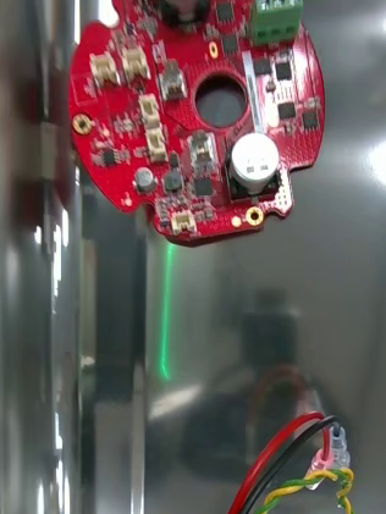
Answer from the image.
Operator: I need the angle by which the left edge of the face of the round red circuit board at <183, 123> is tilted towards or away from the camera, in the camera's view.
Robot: 0°
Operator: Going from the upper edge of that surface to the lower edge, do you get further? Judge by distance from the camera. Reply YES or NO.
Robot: NO
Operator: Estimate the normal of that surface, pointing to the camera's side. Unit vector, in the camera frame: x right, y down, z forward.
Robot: (0.01, -0.15, -0.99)
